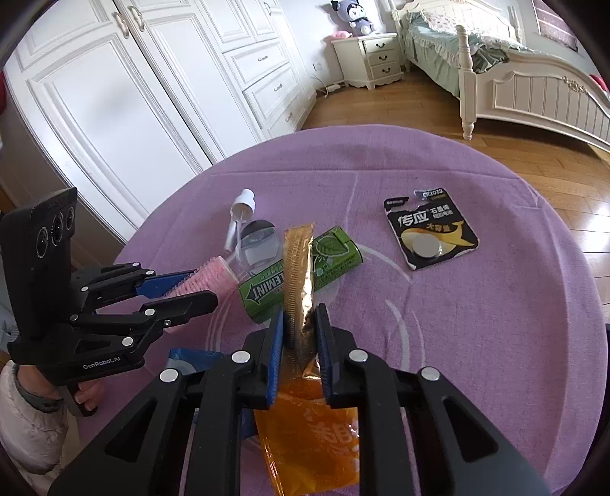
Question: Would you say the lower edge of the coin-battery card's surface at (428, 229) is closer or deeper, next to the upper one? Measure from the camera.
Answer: closer

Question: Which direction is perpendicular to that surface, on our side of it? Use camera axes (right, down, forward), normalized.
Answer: x=-0.35, y=-0.56, z=-0.76

